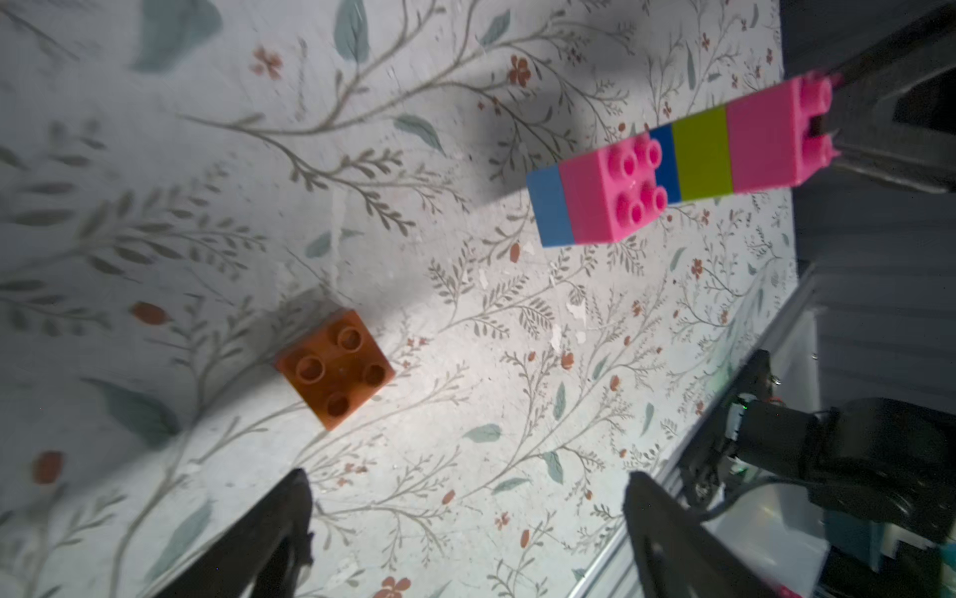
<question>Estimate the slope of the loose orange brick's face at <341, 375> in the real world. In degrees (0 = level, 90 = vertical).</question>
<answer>14°</answer>
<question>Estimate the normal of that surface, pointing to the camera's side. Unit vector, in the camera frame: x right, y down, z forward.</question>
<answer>(0.41, -0.13, -0.90)</answer>
